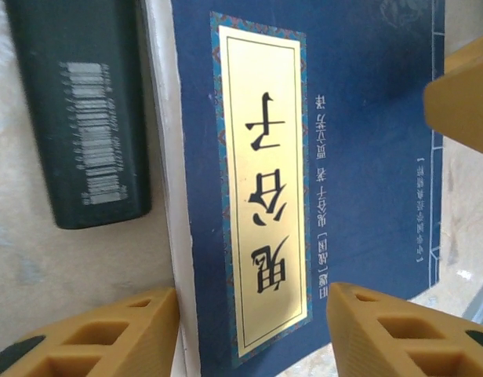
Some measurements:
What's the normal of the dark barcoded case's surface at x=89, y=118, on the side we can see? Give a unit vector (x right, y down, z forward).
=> x=0.33, y=0.20, z=-0.92
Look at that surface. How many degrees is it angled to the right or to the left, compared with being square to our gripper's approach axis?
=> 21 degrees to the right.
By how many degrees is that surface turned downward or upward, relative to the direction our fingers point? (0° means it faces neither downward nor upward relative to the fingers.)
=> 14 degrees upward.
